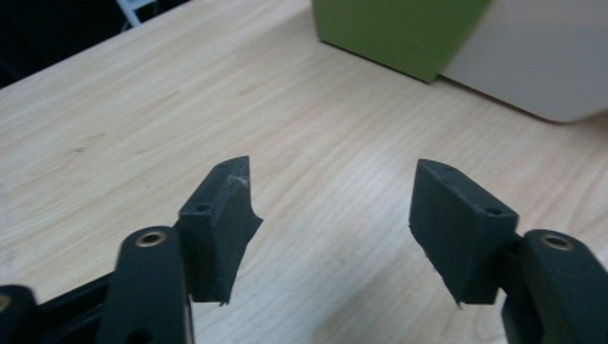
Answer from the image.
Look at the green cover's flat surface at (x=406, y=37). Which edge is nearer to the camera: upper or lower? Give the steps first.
Normal (right, down, forward): [-0.74, 0.60, -0.30]
Result: the upper edge

